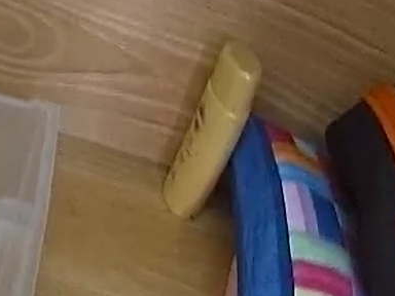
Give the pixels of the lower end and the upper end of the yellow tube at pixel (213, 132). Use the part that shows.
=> (174, 216) and (246, 46)
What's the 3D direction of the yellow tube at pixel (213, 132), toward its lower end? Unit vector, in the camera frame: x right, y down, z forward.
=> x=-0.38, y=0.80, z=0.46
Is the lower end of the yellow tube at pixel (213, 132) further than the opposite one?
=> yes
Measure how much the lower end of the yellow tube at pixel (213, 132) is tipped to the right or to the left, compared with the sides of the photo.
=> left by 23°
